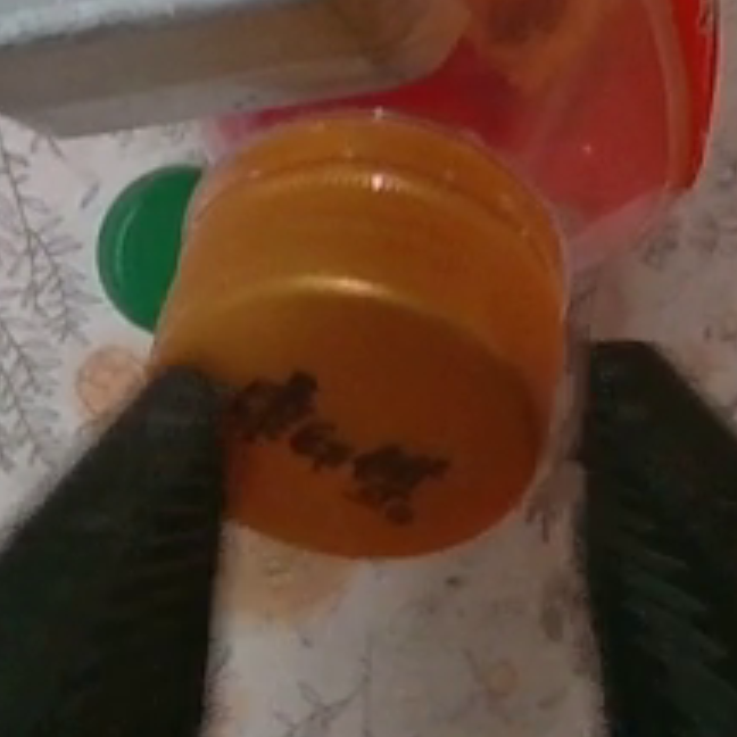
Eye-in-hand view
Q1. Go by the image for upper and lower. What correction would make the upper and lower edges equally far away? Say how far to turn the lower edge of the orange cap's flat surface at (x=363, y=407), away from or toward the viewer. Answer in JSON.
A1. {"turn": "toward", "degrees": 44}

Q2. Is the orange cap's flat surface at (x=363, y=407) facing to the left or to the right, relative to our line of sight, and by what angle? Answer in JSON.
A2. {"direction": "left", "degrees": 7}

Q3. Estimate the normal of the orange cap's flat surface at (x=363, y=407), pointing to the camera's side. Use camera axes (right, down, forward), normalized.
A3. x=-0.09, y=0.67, z=-0.74

